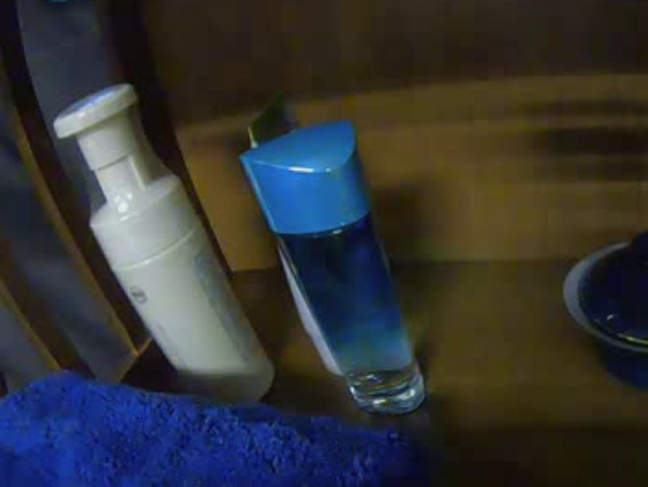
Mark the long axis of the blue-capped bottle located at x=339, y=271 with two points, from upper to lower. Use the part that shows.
x=289, y=127 and x=400, y=414
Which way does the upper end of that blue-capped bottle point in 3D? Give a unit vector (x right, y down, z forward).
[-0.30, -0.83, -0.47]
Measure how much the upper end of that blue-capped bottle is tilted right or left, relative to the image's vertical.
left by 21°
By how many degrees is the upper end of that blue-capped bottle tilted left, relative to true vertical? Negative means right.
-1
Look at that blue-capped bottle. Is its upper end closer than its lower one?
yes
